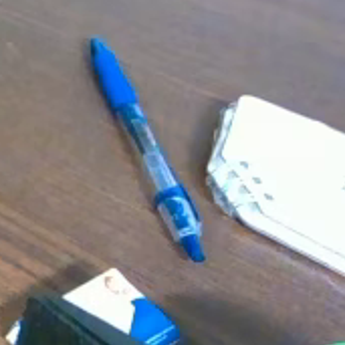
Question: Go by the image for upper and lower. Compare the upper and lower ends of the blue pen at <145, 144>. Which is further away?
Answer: The upper end.

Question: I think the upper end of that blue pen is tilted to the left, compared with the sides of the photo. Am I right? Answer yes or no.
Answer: Yes.

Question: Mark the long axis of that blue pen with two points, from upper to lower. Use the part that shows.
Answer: <93, 38> and <203, 261>

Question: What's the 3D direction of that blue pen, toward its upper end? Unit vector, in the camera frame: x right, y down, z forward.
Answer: (-0.30, -0.77, 0.57)

